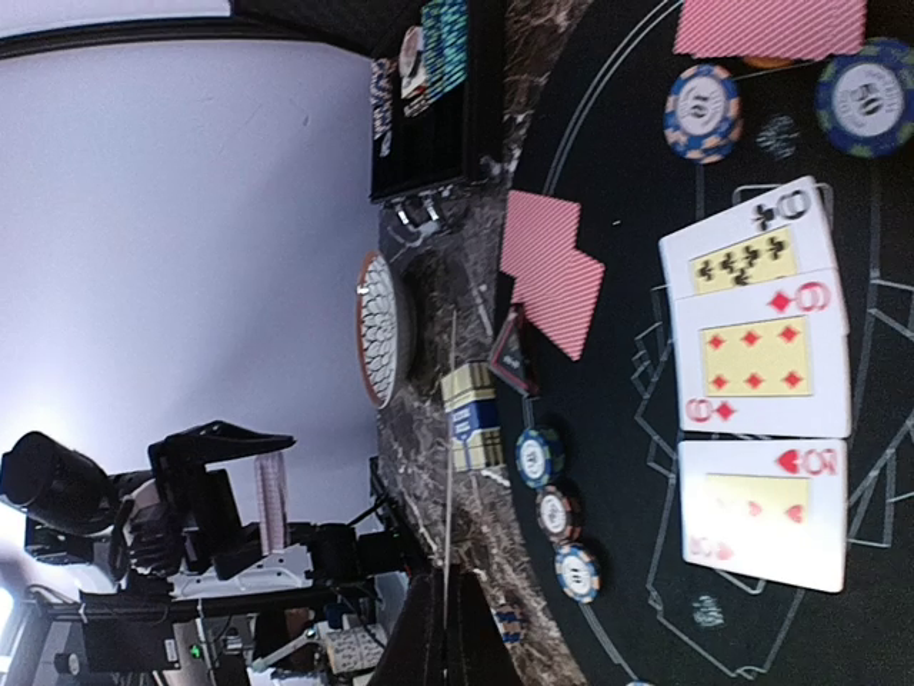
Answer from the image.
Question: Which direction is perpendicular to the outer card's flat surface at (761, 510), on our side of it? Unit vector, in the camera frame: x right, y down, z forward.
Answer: (-0.91, 0.06, -0.40)

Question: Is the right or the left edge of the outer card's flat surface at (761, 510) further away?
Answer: left

